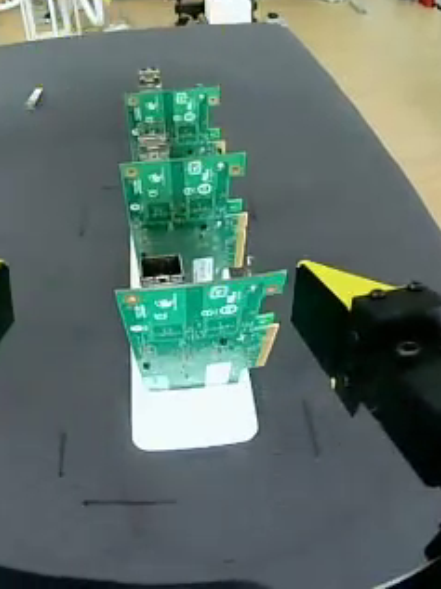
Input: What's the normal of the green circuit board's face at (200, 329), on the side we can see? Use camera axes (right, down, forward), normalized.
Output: (0.15, 0.83, -0.54)
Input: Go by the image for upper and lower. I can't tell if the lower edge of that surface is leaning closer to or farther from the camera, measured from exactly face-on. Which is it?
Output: farther
